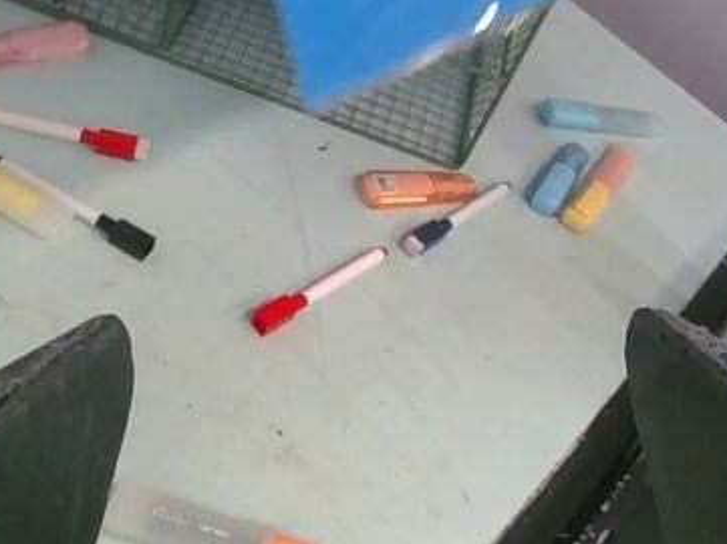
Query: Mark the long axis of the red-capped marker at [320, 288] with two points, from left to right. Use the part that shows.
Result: [254, 327] and [386, 250]
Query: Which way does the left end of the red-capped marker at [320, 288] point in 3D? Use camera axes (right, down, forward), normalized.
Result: [-0.66, 0.39, -0.65]
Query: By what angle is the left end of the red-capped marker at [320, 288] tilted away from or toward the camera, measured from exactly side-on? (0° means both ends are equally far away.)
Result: toward by 38 degrees
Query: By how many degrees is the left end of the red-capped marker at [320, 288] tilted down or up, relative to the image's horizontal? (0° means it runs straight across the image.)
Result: down by 30 degrees
